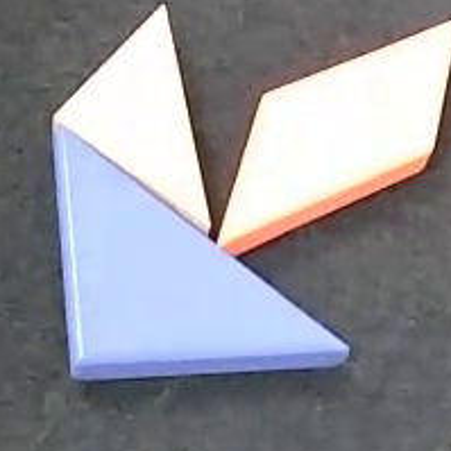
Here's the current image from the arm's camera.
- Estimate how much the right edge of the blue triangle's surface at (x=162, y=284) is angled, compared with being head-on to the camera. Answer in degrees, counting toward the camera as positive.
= -7
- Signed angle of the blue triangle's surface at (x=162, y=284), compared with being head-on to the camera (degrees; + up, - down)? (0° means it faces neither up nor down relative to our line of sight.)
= 28
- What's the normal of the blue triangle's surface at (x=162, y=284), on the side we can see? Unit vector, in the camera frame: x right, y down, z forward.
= x=0.17, y=-0.51, z=-0.84
